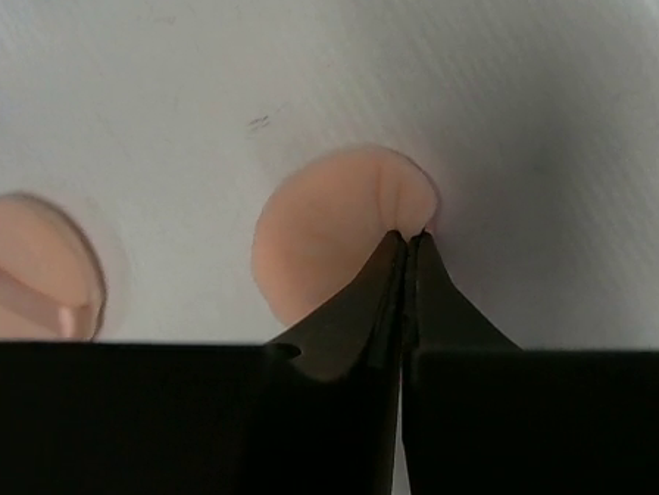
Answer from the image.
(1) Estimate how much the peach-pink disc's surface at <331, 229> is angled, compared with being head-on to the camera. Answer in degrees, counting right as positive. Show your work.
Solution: Normal (right, down, forward): [-0.49, 0.29, -0.82]
Result: -30
